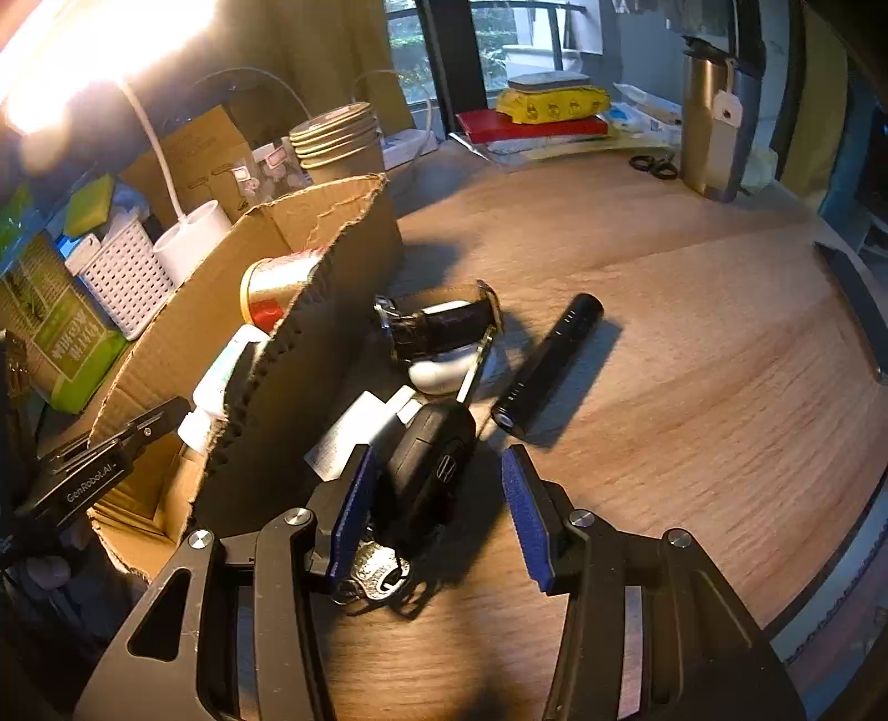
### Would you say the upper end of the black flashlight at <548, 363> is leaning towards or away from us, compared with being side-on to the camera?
away from us

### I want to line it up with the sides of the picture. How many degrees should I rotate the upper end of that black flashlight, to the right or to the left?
turn it to the left by 34 degrees

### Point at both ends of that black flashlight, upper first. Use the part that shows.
<593, 295> and <501, 429>

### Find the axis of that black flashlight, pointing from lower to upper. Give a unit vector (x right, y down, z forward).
x=0.62, y=-0.71, z=0.33

